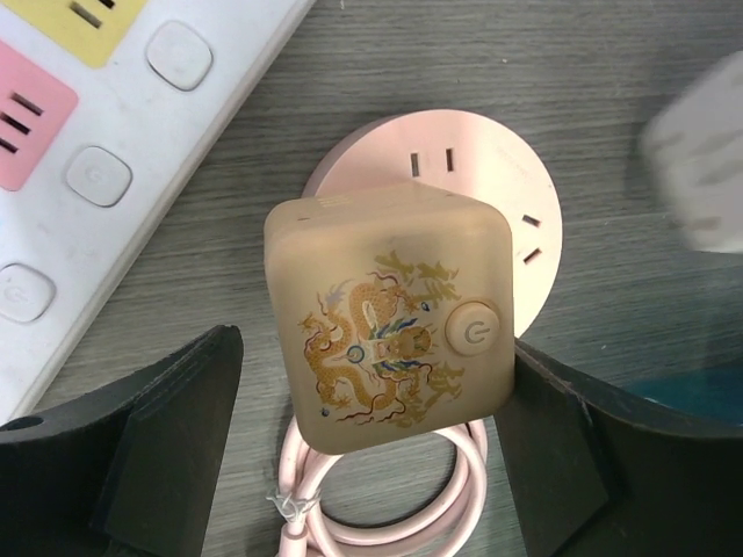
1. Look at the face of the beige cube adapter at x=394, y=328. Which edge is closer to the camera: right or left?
The left edge.
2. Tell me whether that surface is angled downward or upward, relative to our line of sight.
Downward.
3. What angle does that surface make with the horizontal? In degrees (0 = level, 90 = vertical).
5°.
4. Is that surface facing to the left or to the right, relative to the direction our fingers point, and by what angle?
11° to the right.
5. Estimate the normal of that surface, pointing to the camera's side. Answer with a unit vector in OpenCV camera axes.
x=0.16, y=0.22, z=-0.96
